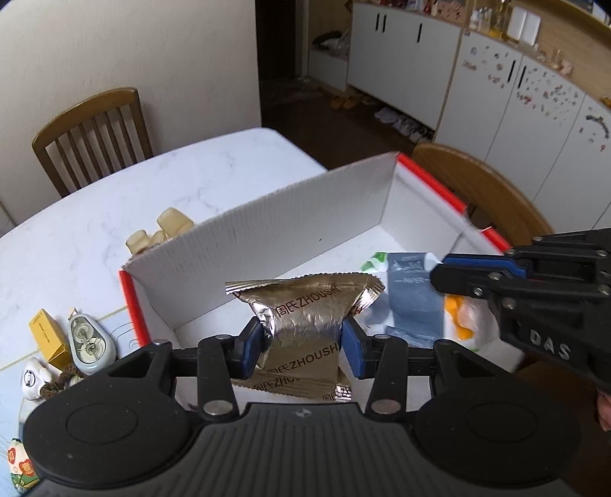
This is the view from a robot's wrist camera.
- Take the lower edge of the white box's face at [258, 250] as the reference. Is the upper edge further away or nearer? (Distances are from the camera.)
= nearer
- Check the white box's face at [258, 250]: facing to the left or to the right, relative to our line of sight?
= right
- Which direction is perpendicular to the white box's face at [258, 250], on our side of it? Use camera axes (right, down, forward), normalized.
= (0.56, 0.62, -0.55)
